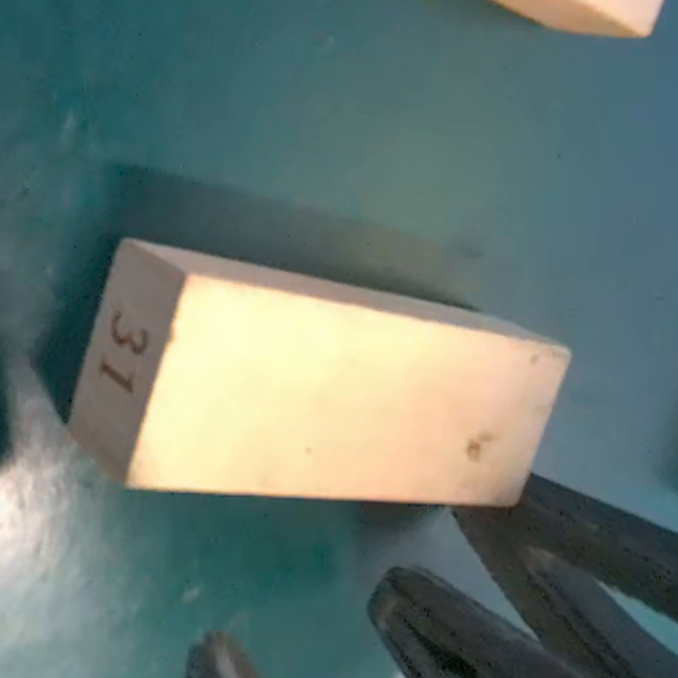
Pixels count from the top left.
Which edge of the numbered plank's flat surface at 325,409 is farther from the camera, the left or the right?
Right.
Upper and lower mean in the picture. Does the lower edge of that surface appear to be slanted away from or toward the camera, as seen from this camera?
Away.
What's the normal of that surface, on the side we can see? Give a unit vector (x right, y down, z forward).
(0.67, 0.38, -0.64)
